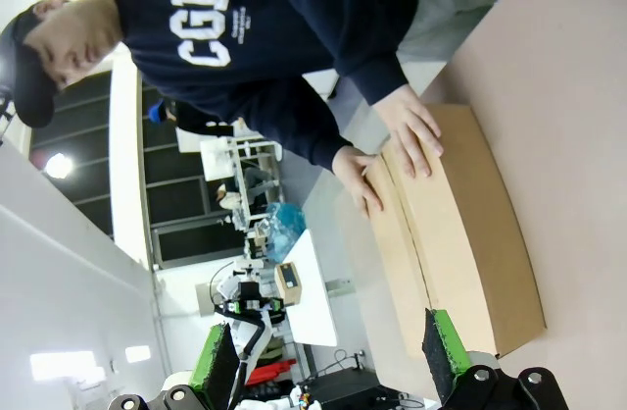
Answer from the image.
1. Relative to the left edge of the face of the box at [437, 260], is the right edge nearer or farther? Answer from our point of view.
Nearer.
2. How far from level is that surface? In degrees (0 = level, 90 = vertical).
1°.
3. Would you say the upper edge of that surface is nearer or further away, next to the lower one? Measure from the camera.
Nearer.
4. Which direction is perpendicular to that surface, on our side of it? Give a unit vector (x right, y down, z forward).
[-0.95, 0.14, -0.29]
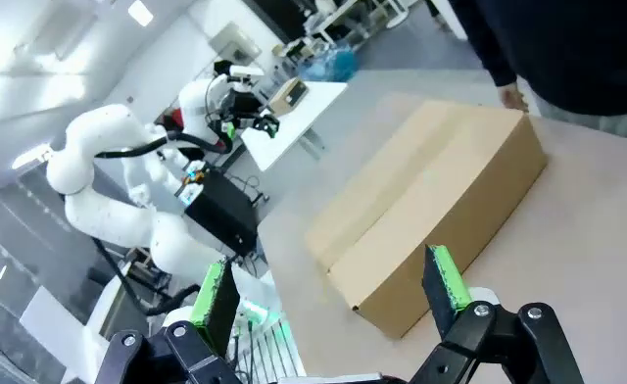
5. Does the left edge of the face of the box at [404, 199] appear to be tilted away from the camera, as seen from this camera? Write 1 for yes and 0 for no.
1
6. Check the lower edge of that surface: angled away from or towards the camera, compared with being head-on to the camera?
Towards.
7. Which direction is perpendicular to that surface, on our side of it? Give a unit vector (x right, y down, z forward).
[-0.67, -0.63, -0.40]
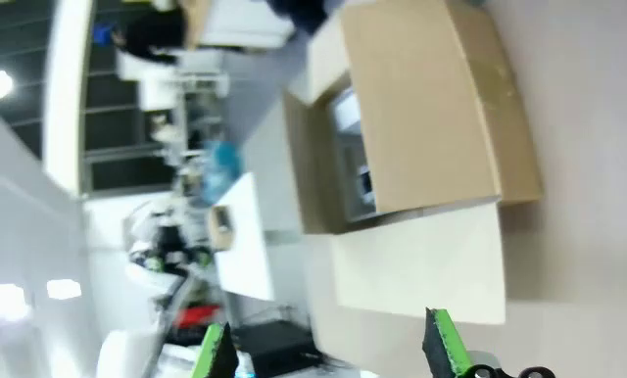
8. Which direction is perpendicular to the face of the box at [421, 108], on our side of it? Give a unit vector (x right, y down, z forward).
[-0.68, 0.01, -0.74]
